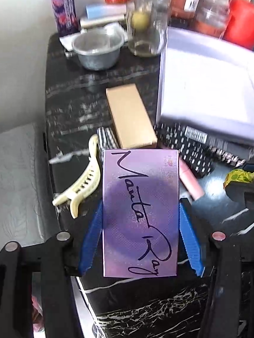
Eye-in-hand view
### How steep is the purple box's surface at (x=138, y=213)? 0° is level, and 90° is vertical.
11 degrees

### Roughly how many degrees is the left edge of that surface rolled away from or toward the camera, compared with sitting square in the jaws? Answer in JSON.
{"direction": "toward", "degrees": 1}

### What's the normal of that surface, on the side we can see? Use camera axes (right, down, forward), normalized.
x=-0.04, y=-0.12, z=-0.99

